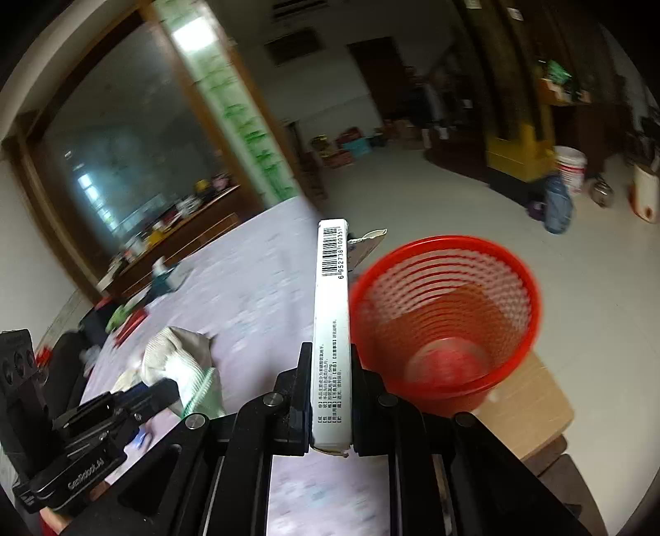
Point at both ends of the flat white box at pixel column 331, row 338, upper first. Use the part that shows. column 334, row 218 and column 327, row 456
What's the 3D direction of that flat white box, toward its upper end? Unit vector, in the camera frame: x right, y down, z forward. x=0.02, y=-0.77, z=0.64
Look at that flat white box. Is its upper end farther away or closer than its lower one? Farther away.
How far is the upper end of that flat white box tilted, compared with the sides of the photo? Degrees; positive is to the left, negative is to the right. -2
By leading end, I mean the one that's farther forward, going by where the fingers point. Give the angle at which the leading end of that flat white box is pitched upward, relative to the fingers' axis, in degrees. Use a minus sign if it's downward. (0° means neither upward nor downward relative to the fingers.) 39
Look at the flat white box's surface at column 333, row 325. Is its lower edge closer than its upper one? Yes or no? Yes.
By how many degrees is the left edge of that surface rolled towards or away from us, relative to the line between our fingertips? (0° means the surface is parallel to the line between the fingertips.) 7 deg away.
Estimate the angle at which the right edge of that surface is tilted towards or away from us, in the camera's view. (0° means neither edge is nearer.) 5 deg towards.
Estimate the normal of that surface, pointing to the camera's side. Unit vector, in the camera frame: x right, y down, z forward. x=-0.09, y=-0.63, z=-0.77
